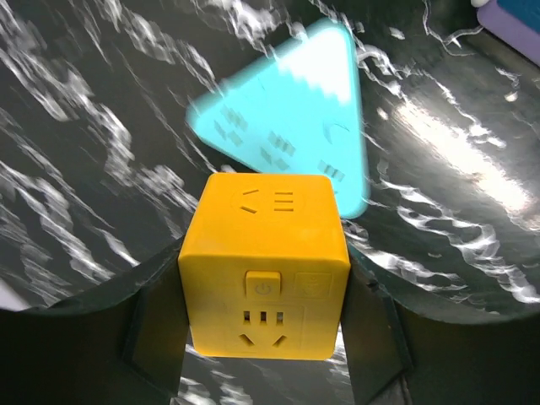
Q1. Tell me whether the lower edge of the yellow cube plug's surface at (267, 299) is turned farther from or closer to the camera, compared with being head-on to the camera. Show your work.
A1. Normal (right, down, forward): x=-0.04, y=0.48, z=-0.88
Result: farther

